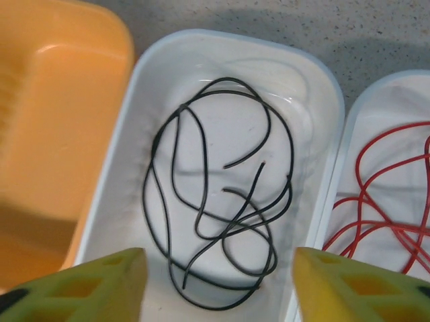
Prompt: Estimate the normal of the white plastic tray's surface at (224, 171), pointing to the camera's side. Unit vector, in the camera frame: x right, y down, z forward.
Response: (-0.13, -0.11, -0.99)

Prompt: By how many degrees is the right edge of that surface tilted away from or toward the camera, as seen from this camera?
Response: 5 degrees toward the camera.

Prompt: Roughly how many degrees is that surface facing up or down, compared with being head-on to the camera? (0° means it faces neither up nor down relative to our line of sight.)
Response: 4 degrees up.

